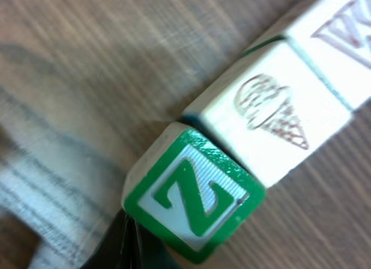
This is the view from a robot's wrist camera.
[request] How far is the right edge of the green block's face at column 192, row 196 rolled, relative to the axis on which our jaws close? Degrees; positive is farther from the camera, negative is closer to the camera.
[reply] -4
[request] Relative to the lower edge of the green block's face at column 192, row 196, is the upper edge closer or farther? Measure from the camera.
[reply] Closer.
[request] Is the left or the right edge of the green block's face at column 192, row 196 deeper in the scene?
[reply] Right.
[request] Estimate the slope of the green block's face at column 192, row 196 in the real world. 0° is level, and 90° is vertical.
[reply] 2°.
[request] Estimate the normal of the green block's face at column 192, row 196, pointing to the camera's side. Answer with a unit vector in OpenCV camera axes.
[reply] (0.15, 0.13, -0.98)
